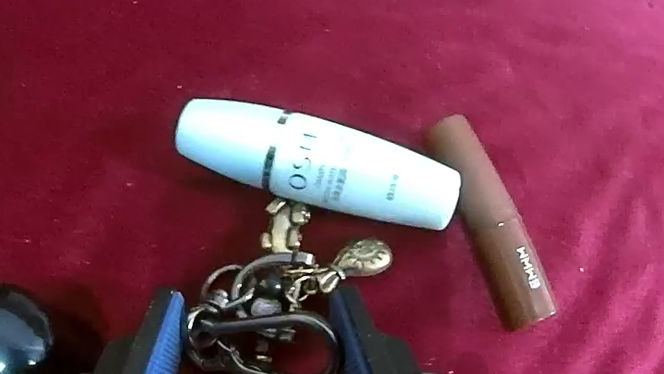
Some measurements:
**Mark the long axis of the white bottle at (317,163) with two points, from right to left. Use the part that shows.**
(457,205) and (176,124)

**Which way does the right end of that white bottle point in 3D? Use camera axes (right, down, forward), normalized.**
(0.96, 0.28, -0.01)

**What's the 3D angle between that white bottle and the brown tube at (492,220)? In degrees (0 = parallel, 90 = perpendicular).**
57 deg.

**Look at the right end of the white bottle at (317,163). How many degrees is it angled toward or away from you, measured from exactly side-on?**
3 deg toward me.

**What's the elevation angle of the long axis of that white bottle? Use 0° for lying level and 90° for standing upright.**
2 deg.

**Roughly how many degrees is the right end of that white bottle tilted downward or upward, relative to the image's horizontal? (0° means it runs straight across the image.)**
16 deg downward.

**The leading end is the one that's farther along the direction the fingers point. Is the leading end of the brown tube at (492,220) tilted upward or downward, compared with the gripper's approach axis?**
Upward.

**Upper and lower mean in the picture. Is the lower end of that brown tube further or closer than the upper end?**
Closer.

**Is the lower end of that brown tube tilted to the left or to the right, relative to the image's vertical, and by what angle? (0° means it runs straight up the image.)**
22 deg to the right.

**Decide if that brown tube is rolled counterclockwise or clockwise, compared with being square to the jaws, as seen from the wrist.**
Counterclockwise.

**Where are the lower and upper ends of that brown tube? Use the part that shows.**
(530,326) and (446,117)

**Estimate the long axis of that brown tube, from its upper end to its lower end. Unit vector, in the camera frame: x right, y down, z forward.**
(0.30, 0.88, -0.36)

